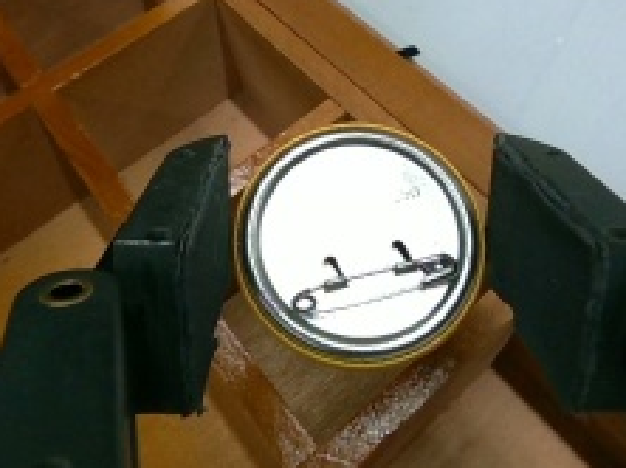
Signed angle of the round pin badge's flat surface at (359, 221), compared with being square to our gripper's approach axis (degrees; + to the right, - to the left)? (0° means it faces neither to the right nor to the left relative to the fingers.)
-2

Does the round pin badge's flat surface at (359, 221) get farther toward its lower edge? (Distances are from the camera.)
no

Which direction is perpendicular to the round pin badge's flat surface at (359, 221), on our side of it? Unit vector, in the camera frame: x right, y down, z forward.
[-0.01, -0.26, -0.97]

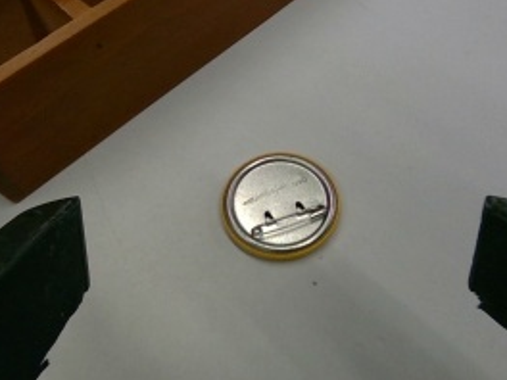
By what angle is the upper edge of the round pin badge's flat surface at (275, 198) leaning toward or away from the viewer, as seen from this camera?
away by 30°

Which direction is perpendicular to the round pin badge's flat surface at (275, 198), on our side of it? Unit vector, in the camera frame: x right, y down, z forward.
[-0.03, -0.52, -0.85]

